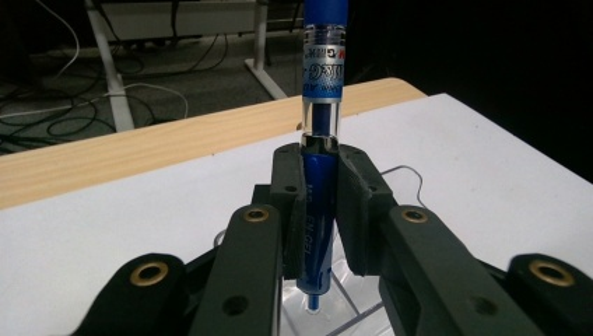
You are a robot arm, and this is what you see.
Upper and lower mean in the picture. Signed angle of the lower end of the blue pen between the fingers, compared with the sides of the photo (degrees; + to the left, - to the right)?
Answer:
1
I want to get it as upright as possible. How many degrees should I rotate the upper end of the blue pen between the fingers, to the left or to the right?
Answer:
Turn it 16° right
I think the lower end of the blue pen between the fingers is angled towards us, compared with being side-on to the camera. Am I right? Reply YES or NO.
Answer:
NO
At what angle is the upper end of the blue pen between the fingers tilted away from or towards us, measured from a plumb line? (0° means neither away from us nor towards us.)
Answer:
34° away
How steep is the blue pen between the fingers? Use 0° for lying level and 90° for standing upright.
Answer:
53°
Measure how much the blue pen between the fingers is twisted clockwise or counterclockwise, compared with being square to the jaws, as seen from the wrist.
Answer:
1° CW
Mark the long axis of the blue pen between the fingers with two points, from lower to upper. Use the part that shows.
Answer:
(317, 313) and (324, 0)
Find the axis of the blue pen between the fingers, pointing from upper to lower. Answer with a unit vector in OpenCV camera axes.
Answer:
x=-0.01, y=0.99, z=0.15
